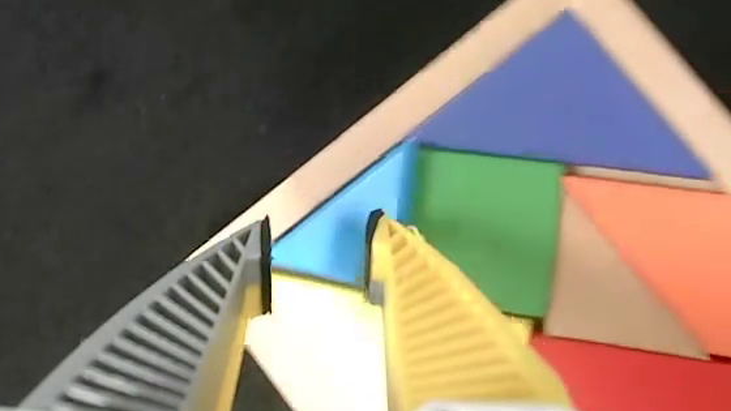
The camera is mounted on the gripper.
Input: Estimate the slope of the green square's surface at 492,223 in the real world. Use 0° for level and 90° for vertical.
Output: 4 degrees
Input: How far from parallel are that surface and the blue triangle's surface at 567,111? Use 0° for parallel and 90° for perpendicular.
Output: 2 degrees
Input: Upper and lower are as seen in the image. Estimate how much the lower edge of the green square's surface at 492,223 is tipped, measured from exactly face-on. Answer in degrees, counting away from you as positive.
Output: 7
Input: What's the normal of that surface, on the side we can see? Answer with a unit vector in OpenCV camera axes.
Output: x=-0.11, y=0.10, z=-0.99
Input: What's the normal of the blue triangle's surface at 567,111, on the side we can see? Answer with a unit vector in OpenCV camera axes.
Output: x=-0.07, y=0.10, z=-0.99
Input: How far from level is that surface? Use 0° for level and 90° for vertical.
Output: 2 degrees
